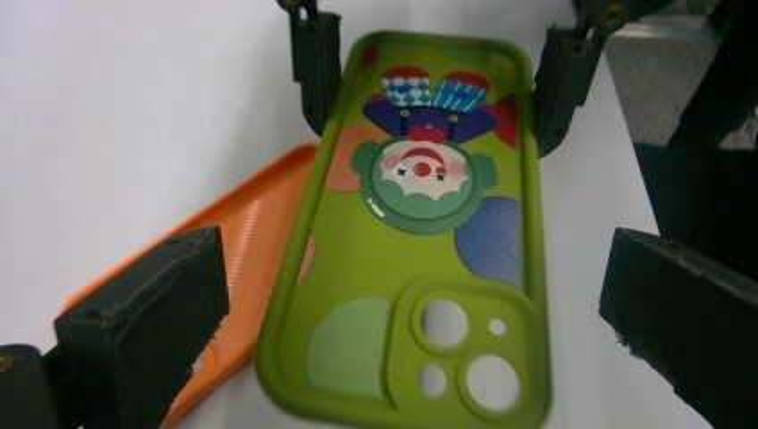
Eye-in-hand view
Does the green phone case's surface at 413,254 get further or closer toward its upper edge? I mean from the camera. Further.
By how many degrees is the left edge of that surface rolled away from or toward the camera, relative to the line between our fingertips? Away from the camera by 1 degree.
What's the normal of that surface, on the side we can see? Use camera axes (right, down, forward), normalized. [-0.02, -0.53, -0.85]
